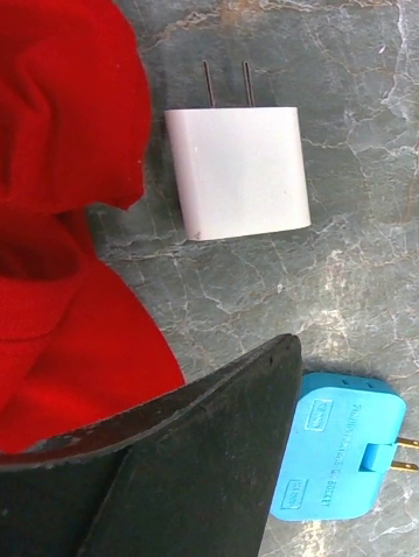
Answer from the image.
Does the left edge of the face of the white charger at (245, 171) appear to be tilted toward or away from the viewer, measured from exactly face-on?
toward the viewer

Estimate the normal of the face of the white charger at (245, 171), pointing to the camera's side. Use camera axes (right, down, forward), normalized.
(0.09, 0.22, -0.97)

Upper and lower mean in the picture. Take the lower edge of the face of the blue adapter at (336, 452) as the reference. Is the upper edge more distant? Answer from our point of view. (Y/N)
N

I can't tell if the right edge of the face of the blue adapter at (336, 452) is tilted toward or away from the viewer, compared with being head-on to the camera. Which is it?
away from the viewer

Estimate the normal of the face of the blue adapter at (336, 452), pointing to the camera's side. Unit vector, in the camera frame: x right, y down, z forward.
(0.08, 0.25, -0.97)

